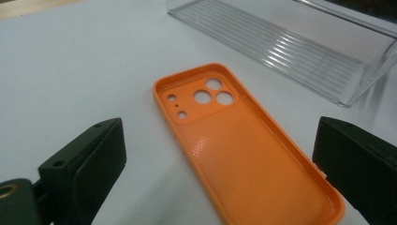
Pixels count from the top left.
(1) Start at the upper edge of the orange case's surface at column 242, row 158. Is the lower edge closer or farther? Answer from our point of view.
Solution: Closer.
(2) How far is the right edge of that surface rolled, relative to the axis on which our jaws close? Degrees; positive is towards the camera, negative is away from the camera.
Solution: -5
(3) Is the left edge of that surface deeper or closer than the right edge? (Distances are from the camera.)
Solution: Closer.
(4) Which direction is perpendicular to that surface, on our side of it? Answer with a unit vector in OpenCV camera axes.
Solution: (0.08, -0.60, -0.80)
